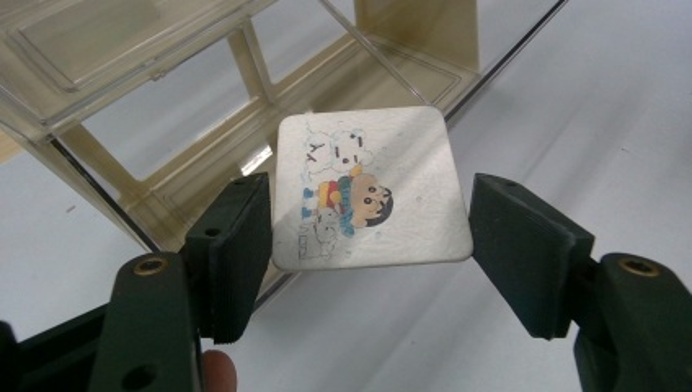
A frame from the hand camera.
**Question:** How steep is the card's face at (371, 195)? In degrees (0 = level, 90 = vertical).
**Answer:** 9 degrees

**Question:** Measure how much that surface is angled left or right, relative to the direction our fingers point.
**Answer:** left by 1 degree

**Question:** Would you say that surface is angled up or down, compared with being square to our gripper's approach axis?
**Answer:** up

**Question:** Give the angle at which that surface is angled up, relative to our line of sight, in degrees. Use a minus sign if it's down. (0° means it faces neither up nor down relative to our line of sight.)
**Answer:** 28

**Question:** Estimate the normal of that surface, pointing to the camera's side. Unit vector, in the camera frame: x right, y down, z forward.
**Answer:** (-0.01, -0.46, -0.89)

